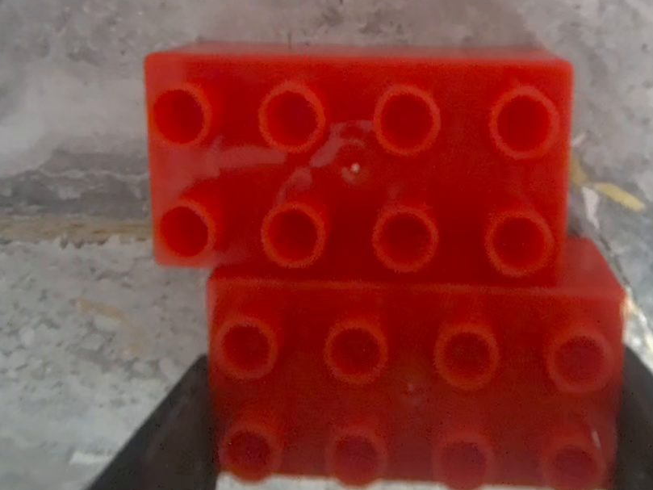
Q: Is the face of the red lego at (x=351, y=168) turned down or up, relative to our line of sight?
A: down
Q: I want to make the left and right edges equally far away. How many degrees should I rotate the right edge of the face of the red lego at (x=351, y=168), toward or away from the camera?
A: turn it away from the camera by 10 deg
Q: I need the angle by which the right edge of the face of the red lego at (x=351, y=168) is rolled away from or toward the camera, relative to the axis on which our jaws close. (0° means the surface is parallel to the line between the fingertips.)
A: toward the camera by 5 deg
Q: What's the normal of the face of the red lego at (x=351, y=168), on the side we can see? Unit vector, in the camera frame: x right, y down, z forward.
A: x=-0.21, y=0.40, z=-0.89
